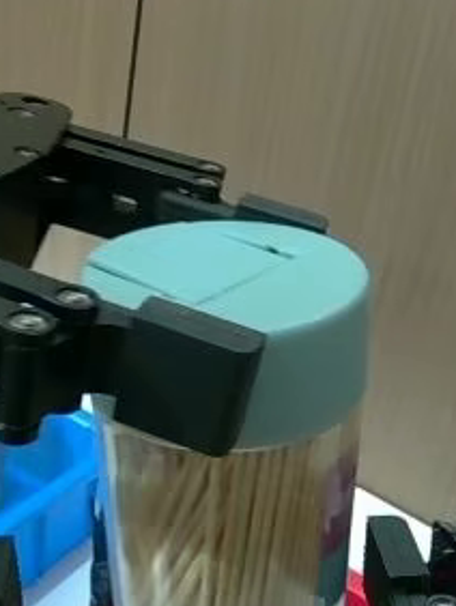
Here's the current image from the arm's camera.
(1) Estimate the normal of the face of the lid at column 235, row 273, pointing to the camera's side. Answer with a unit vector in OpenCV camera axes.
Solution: (0.03, -0.89, -0.45)
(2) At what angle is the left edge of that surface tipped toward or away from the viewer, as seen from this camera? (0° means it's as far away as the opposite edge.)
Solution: 5° toward.
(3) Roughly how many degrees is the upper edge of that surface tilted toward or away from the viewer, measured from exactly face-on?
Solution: 65° away.
